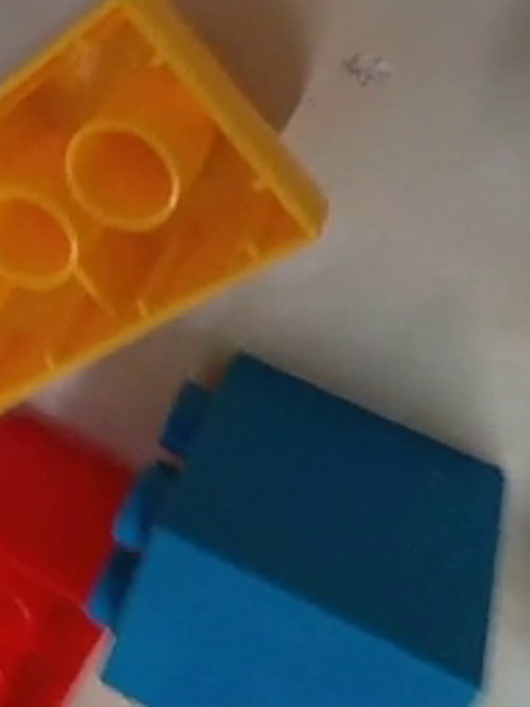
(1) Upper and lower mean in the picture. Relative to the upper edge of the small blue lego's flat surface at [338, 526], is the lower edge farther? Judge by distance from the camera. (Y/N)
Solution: N
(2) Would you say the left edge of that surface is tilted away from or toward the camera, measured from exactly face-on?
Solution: toward
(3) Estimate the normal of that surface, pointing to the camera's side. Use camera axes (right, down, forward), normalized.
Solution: [0.26, -0.67, -0.70]
